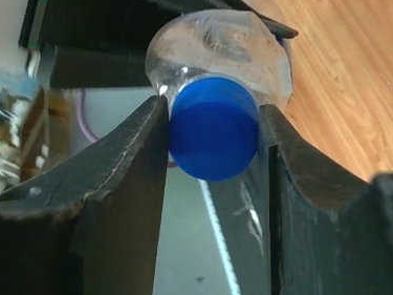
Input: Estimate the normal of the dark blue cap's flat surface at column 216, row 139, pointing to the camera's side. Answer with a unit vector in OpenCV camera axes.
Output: (-0.04, 0.46, -0.89)
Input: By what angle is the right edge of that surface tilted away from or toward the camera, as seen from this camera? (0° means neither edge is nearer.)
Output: 0°
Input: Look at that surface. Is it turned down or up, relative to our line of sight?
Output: down
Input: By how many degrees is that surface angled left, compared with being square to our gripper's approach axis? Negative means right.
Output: -3
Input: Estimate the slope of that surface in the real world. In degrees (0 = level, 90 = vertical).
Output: 62°
